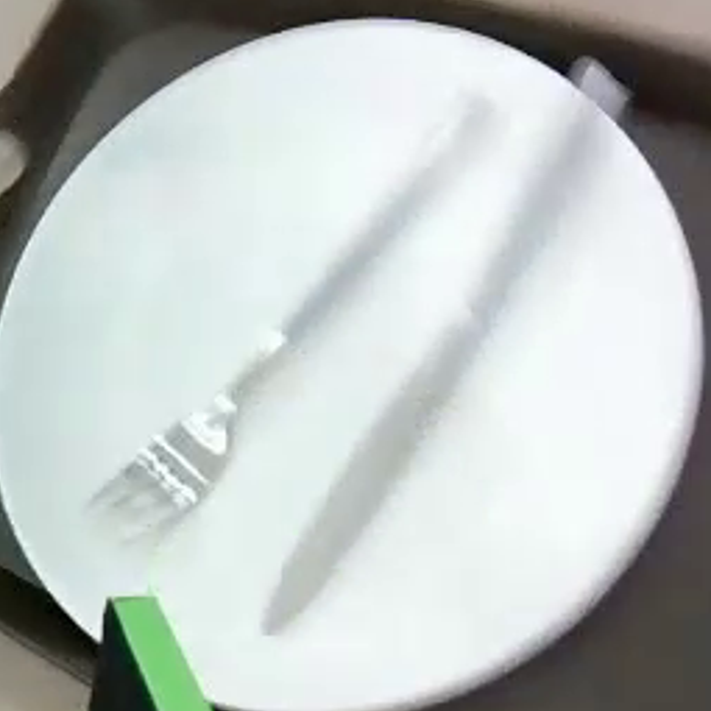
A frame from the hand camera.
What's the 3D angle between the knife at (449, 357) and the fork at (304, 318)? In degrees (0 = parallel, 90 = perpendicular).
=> 6 degrees
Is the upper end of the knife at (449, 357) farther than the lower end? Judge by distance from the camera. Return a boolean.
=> true
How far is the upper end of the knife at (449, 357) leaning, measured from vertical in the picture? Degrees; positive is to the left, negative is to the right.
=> -32
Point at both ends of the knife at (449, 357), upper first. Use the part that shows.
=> (606, 69) and (259, 625)
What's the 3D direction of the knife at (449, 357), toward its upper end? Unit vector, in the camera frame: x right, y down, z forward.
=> [0.56, -0.81, 0.17]
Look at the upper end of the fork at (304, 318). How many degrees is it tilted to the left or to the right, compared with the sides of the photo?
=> to the right by 39 degrees
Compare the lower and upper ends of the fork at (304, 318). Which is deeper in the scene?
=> the upper end
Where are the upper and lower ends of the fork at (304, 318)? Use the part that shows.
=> (476, 95) and (117, 531)
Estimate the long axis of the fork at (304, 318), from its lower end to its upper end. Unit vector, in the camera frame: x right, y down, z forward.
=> [0.64, -0.75, 0.18]
